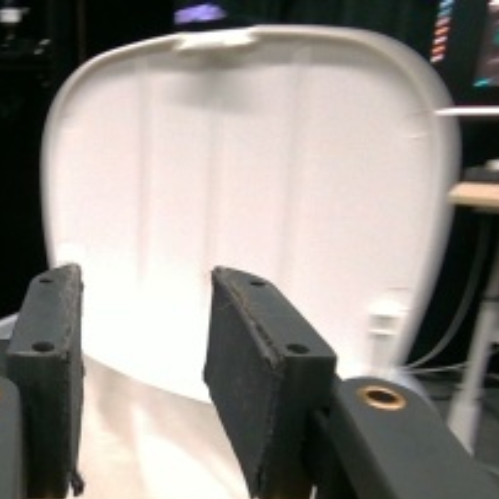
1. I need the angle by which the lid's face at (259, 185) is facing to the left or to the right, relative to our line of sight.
left by 19°
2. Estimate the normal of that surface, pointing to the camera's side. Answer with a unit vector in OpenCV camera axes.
x=-0.34, y=0.20, z=-0.92
